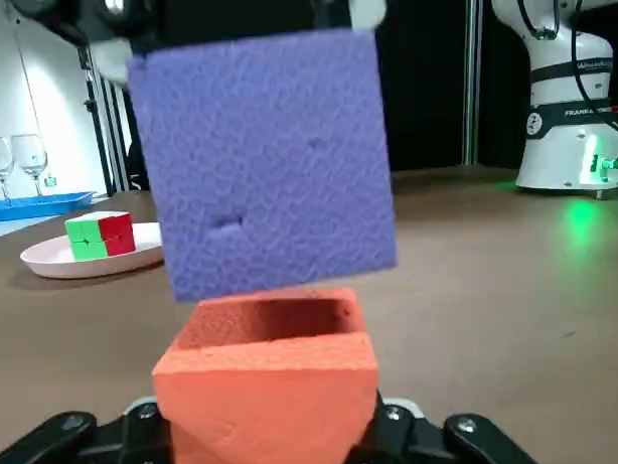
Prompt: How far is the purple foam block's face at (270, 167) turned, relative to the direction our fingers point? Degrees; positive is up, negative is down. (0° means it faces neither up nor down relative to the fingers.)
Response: -3

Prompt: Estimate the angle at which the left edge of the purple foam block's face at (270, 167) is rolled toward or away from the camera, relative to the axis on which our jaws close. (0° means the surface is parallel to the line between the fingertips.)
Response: 5 degrees toward.

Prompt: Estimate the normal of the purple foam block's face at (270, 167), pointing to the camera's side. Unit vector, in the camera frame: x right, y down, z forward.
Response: x=0.09, y=0.14, z=-0.99

